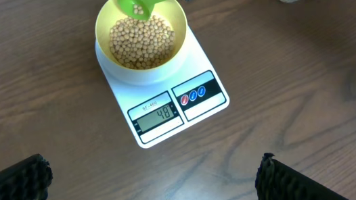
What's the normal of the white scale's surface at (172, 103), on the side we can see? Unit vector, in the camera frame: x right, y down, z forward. (0.15, -0.10, -0.98)
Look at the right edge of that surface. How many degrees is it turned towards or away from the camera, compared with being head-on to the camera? 7° away from the camera
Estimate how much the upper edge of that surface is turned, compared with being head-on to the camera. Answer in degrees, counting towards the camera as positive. -5
